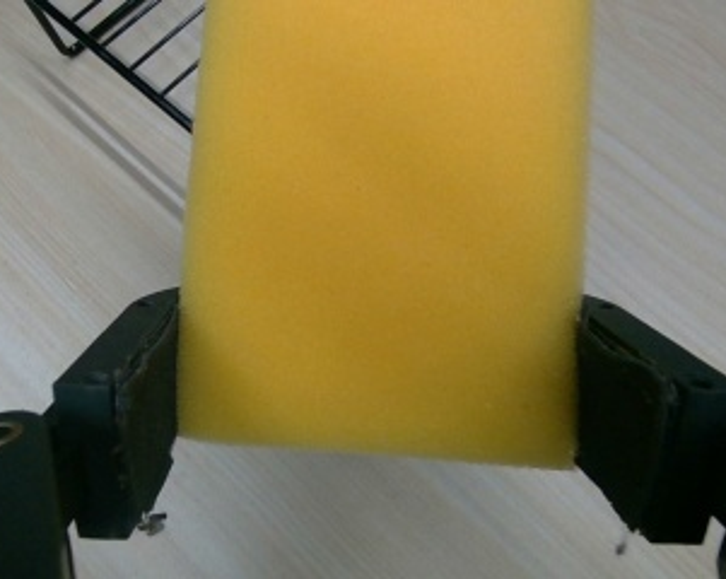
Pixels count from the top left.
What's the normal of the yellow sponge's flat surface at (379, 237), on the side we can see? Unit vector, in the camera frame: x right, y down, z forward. x=0.03, y=-0.01, z=-1.00
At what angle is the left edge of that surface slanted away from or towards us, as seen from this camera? 3° towards us
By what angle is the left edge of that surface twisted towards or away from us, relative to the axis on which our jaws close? 4° away from us
